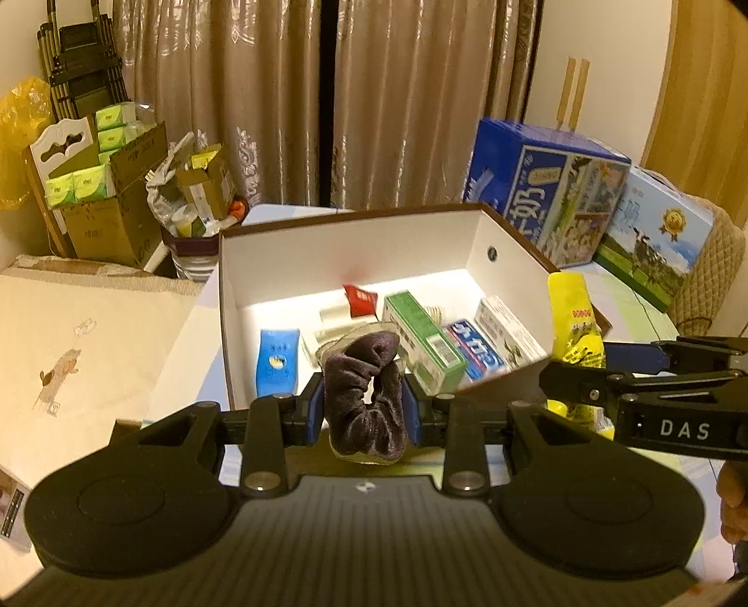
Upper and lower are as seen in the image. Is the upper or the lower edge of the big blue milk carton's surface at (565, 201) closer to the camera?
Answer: upper
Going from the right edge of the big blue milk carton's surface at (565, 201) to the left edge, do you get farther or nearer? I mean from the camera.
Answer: nearer
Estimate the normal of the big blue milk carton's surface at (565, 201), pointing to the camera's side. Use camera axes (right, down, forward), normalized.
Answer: [0.32, 0.67, -0.67]
